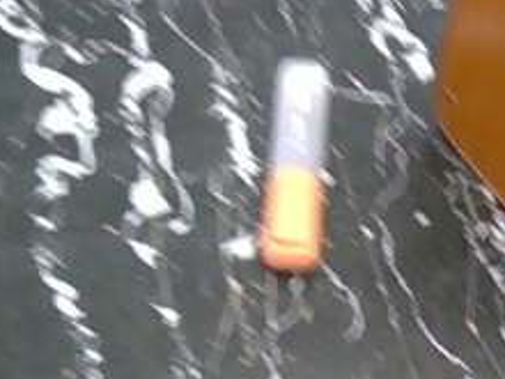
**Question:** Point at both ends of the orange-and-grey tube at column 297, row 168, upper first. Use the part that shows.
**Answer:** column 305, row 59 and column 289, row 273

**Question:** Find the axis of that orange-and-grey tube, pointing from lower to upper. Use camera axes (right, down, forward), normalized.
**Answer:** x=0.09, y=-0.72, z=0.69

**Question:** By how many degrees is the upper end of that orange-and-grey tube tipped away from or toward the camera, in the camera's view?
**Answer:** Away by 46 degrees.

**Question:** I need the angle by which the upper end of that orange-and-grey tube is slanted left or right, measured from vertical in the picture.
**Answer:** Right by 4 degrees.

